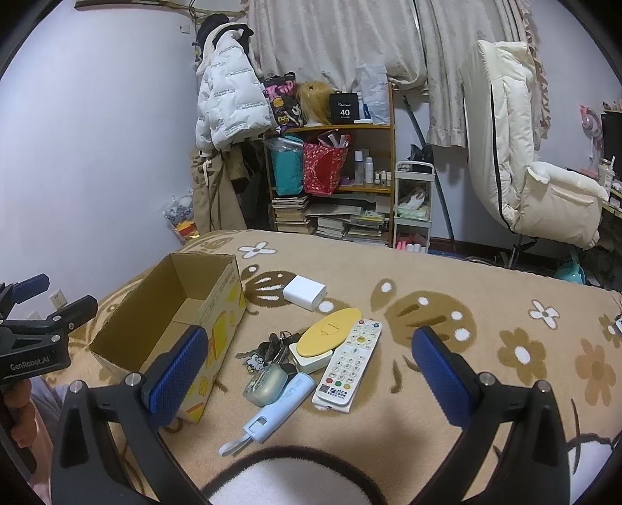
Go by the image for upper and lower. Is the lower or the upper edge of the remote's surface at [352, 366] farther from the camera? Upper.
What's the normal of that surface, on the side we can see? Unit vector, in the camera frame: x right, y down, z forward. [-0.12, -0.89, -0.43]
